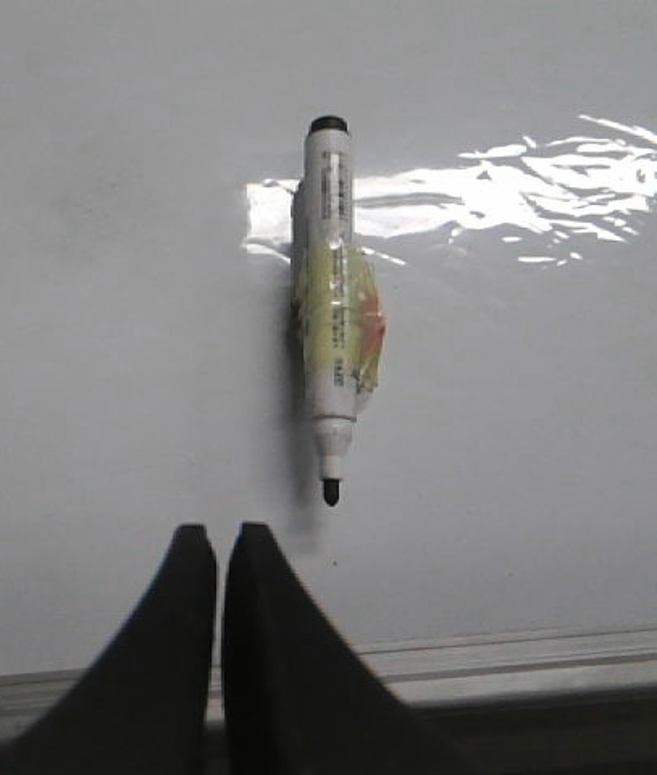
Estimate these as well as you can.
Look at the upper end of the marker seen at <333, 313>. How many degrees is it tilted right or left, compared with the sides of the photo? 3 deg left
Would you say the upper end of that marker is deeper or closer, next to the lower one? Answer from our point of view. Deeper
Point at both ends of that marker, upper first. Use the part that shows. <323, 116> and <343, 504>
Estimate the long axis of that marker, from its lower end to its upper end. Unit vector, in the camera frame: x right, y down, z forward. (-0.04, -0.96, 0.28)
